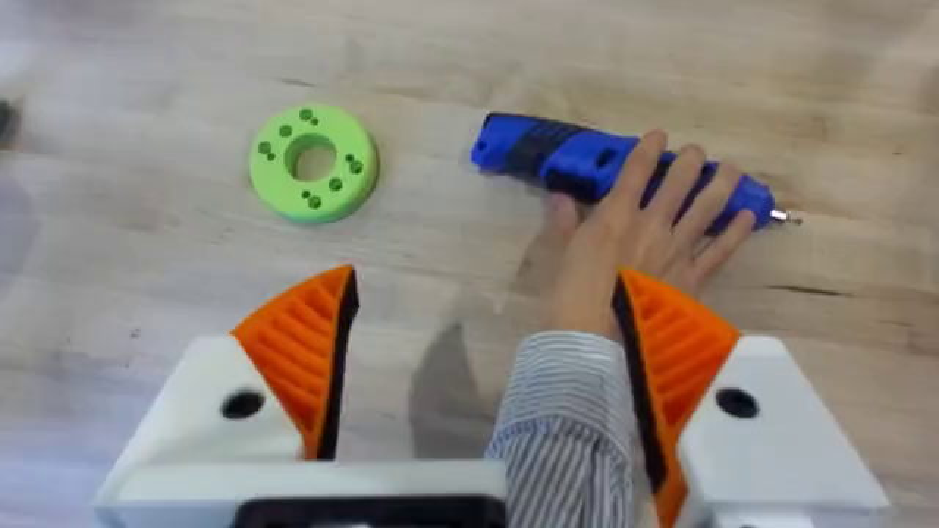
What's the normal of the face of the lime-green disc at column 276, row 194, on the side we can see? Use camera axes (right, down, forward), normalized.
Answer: [0.13, 0.06, -0.99]
